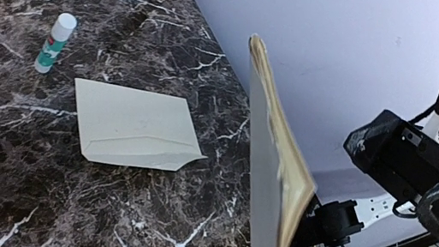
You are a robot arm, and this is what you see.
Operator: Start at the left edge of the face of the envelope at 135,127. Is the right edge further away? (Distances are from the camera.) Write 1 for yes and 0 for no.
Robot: 1
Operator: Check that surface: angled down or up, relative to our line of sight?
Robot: up
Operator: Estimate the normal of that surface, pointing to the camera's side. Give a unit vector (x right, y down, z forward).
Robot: [0.72, -0.44, -0.54]
